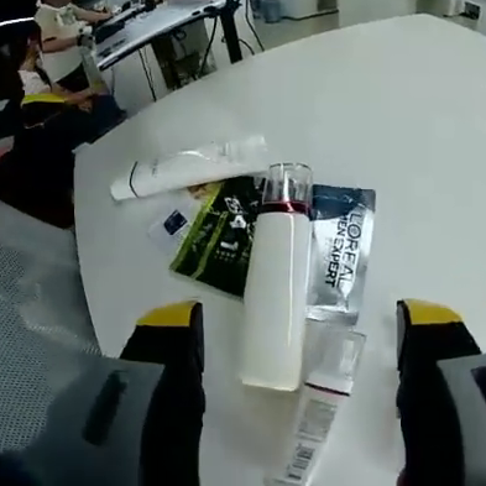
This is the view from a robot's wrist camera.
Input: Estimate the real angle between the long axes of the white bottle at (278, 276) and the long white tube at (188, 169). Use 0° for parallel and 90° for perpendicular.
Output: 72°
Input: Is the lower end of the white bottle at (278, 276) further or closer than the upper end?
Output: Closer
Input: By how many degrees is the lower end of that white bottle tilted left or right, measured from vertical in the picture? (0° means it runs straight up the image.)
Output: 5° left
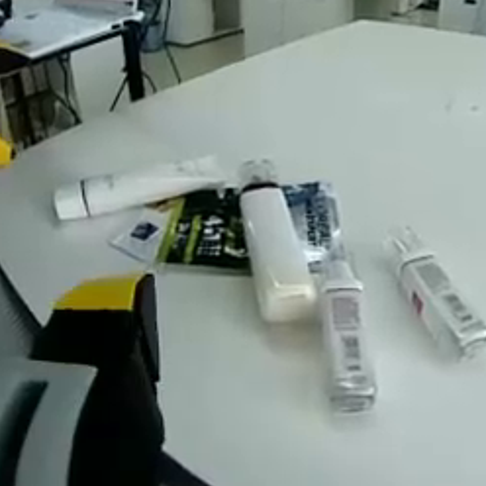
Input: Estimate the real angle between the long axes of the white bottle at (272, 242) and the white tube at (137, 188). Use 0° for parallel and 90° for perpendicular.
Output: 71°
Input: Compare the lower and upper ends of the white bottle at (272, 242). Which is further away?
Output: Upper
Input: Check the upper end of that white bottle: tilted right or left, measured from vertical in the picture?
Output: Left
